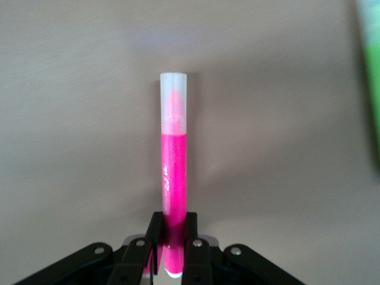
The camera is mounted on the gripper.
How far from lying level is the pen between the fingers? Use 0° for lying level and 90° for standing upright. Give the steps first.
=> Ends: upper (174, 73); lower (174, 277)
Axis, lower to upper (right, down, forward): [0.01, -0.99, -0.14]
Up: [-0.03, 0.30, -0.96]
Result: 9 deg
